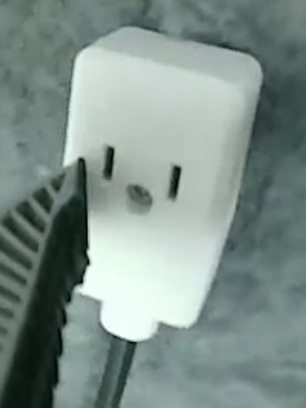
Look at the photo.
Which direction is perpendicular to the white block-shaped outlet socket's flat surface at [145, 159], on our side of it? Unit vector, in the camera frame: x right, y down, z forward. [-0.24, 0.40, -0.88]
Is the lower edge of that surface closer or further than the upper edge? Further
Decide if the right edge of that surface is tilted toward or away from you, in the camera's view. Toward me
